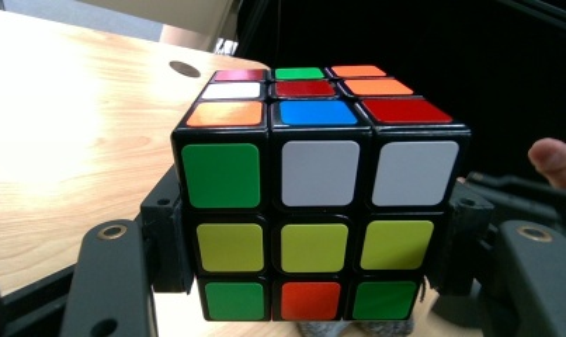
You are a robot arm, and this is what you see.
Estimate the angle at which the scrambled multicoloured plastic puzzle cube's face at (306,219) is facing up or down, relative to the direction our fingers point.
8 deg down
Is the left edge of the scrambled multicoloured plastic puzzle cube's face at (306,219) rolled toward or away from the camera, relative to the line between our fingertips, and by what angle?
2 deg away
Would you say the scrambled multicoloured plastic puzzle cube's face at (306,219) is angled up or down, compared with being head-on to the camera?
down
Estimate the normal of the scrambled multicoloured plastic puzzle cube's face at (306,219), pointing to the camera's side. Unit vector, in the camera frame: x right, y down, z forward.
x=0.01, y=0.44, z=-0.90
